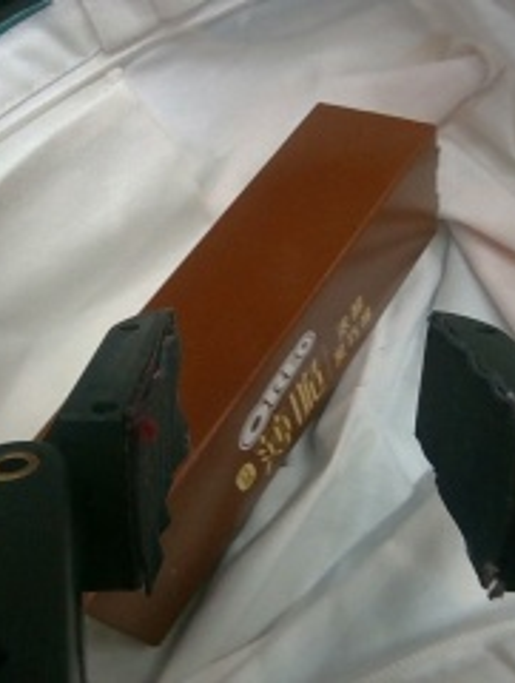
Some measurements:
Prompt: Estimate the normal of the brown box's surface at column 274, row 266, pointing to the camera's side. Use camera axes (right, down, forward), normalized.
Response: [-0.19, -0.53, -0.83]

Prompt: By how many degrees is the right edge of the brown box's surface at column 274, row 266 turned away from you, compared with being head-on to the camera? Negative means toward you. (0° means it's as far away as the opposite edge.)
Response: -13

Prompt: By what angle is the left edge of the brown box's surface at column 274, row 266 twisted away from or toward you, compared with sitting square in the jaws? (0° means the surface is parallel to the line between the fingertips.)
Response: 12 degrees away

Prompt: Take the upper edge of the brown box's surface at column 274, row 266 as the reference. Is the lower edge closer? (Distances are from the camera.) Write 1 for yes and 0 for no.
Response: 1

